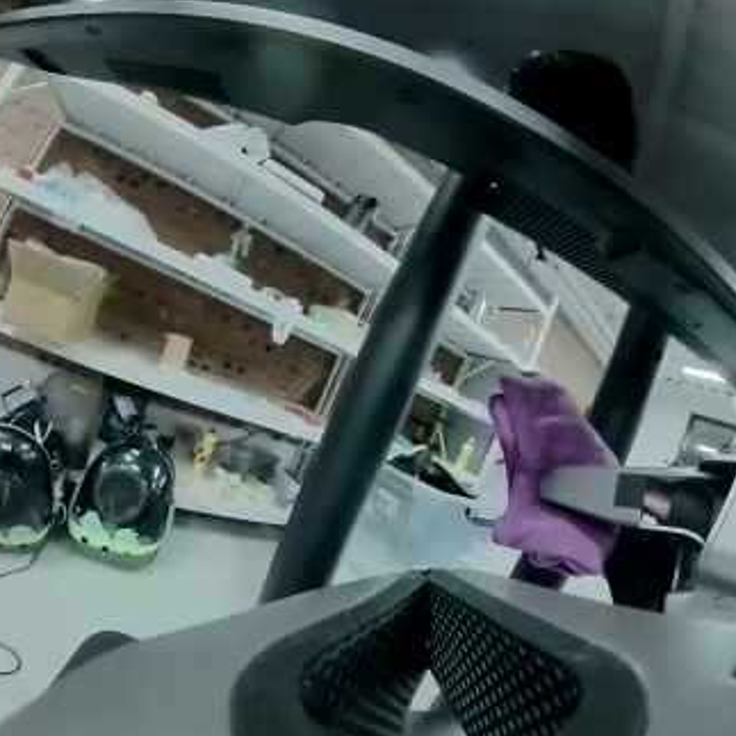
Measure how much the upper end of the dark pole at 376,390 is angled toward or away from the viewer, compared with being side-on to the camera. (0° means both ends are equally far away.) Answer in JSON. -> {"direction": "none", "degrees": 0}
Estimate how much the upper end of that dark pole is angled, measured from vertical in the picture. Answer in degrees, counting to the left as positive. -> -23
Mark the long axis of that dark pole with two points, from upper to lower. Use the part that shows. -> 472,174 and 288,610
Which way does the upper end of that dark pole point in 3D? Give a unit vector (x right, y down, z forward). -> (0.39, -0.92, 0.05)
